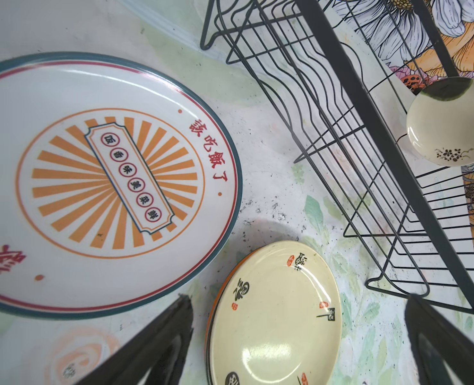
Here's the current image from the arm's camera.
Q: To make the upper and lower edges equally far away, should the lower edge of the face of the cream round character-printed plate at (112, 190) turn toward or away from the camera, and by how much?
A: Turn it 13 deg away from the camera.
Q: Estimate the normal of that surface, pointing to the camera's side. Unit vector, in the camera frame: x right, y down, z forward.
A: (0.35, -0.22, -0.91)
